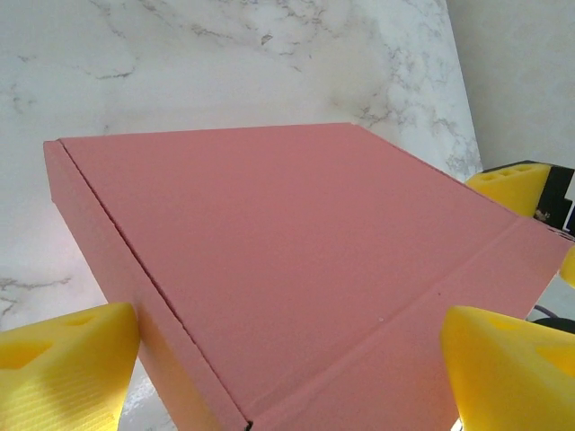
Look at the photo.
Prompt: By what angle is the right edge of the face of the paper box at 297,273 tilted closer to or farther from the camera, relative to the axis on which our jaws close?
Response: 15° farther from the camera.

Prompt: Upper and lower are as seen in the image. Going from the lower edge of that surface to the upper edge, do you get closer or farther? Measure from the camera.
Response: Farther.

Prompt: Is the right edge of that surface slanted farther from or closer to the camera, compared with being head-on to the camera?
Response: Farther from the camera.

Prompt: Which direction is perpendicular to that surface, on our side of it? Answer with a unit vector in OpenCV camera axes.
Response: x=0.26, y=-0.79, z=-0.55

